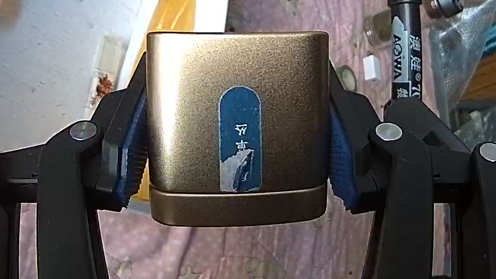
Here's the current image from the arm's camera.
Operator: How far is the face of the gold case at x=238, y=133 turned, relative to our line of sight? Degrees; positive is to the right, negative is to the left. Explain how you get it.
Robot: Normal (right, down, forward): [0.05, 0.27, -0.96]
Result: 2
